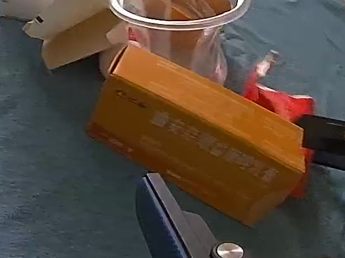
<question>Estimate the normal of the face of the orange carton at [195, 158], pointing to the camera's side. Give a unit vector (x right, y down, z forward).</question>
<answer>(-0.24, 0.62, -0.74)</answer>
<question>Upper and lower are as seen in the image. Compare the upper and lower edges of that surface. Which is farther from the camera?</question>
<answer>Lower.</answer>
